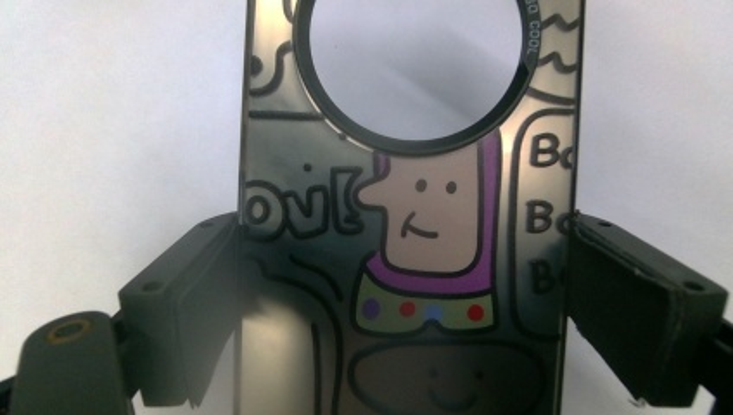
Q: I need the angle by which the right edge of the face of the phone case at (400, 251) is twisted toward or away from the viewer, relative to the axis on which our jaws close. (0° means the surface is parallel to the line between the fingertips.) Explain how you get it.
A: Normal (right, down, forward): x=-0.06, y=0.04, z=-1.00
Line between the fingertips: x=1.00, y=0.01, z=0.01
Result: Toward by 4 degrees
